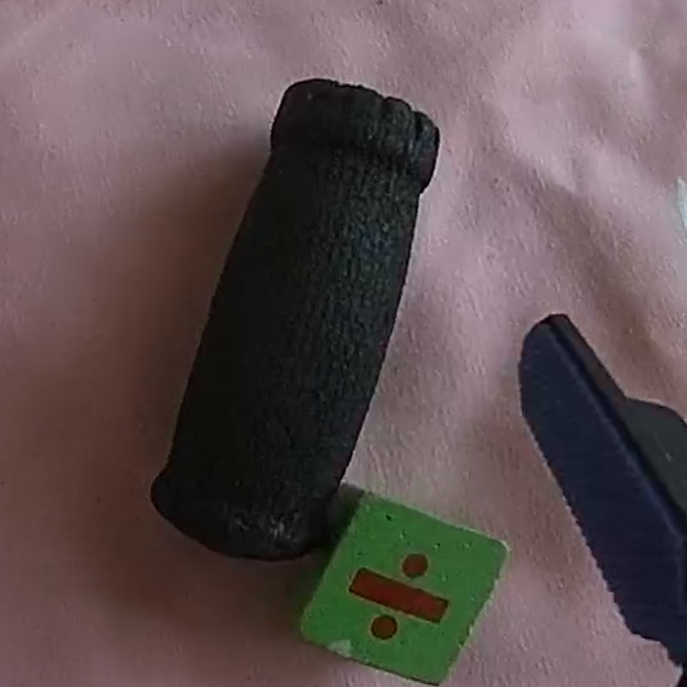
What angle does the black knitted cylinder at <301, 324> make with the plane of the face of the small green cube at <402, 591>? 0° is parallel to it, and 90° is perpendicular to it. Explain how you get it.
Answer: Ends: upper <369, 89>; lower <227, 554>
Axis, lower to upper (right, down, forward): x=0.28, y=-0.96, z=0.04
Other normal: x=0.14, y=-0.12, z=-0.98
Result: 7°
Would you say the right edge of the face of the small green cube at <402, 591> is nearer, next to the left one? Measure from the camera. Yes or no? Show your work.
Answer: Normal (right, down, forward): x=0.14, y=-0.12, z=-0.98
Result: no
